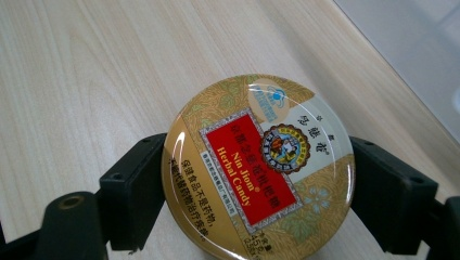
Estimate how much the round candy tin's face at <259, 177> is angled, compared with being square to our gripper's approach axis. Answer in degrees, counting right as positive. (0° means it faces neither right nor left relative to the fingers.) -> -3
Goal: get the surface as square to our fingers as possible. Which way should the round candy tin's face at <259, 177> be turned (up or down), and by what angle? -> turn it 30° down
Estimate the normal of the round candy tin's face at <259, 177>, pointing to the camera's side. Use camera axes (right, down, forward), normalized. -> (-0.03, -0.21, -0.98)
